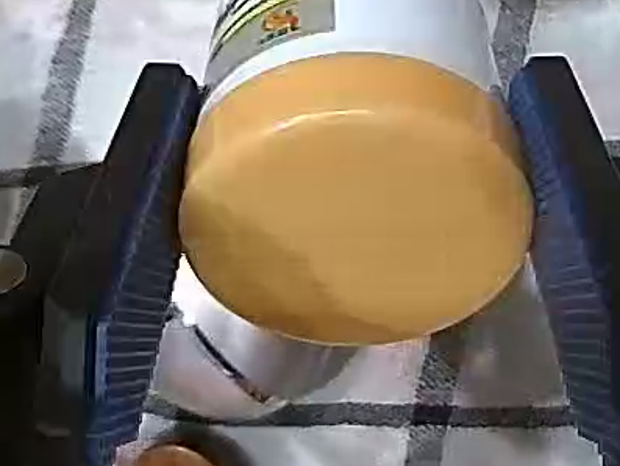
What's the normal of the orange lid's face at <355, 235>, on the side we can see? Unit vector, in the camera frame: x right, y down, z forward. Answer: x=-0.01, y=0.67, z=-0.74
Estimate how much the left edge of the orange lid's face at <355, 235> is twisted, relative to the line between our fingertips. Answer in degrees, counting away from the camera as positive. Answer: -1
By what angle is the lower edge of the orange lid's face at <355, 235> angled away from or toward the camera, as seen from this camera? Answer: away from the camera by 42°
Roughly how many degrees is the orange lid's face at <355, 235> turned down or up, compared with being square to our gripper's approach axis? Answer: down by 4°
